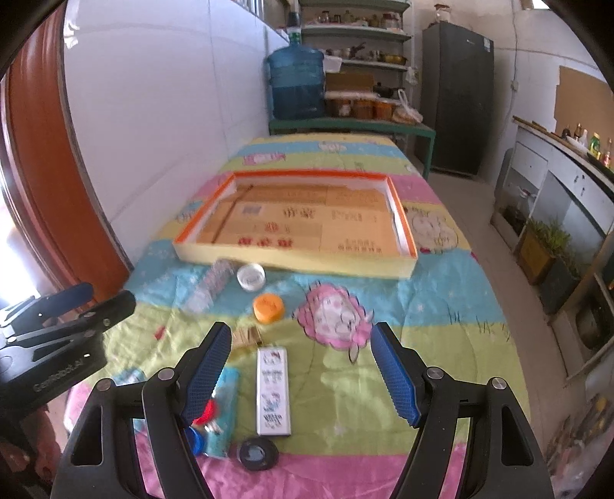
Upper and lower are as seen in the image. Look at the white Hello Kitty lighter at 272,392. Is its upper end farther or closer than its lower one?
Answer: Farther.
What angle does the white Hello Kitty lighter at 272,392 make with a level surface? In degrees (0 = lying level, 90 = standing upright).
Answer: 1°.
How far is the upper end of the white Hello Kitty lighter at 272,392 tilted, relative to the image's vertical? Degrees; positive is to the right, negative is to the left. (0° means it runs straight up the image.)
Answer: -1
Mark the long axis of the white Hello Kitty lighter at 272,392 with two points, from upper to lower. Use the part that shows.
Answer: 272,346 and 273,436
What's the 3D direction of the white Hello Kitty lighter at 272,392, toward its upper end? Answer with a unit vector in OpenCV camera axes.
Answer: x=-0.08, y=-0.66, z=0.74
